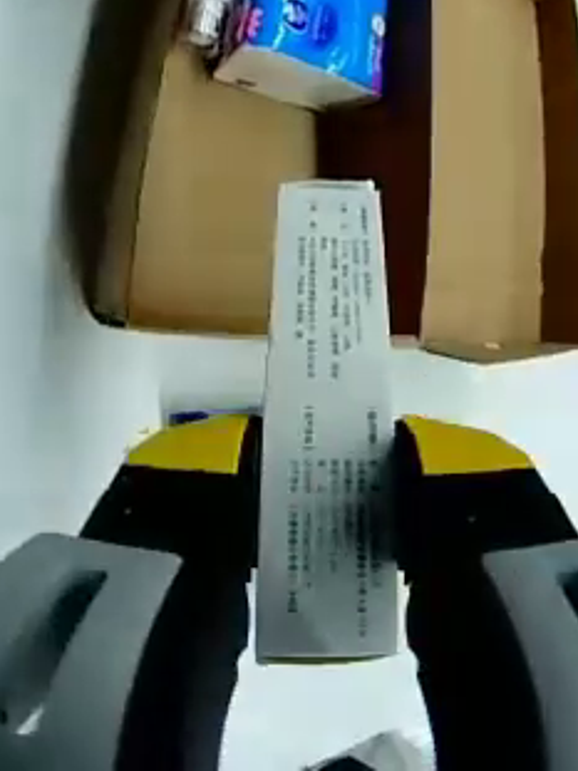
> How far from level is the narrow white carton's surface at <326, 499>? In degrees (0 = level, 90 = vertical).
43 degrees
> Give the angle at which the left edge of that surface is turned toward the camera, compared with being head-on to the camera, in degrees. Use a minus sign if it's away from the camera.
5
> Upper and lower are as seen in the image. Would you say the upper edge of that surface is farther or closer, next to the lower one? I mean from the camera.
Farther
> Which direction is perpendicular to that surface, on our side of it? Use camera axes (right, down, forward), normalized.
x=0.03, y=-0.36, z=-0.93
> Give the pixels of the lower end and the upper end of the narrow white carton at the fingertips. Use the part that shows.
<325, 663> and <328, 182>
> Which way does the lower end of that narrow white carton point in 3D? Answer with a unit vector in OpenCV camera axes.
x=-0.04, y=0.94, z=-0.33
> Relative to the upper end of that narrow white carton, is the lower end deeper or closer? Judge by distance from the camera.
Closer
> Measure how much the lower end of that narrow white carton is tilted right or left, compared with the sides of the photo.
0 degrees
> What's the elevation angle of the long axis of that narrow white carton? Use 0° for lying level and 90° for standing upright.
25 degrees
